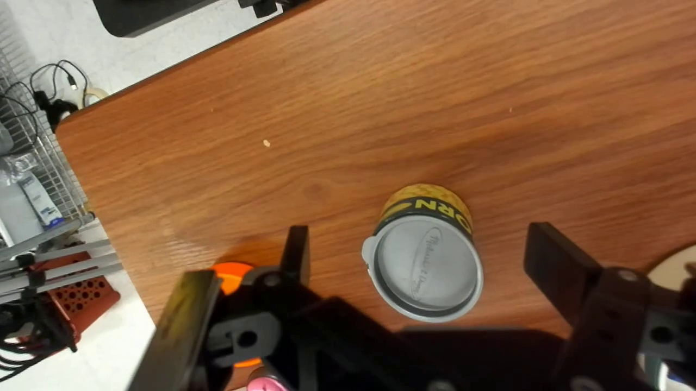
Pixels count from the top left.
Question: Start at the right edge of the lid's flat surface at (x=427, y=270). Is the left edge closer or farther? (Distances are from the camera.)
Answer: Farther.

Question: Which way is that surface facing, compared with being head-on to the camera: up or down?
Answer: Down.

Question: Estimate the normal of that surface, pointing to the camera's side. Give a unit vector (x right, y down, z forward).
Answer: [-0.43, 0.29, -0.86]

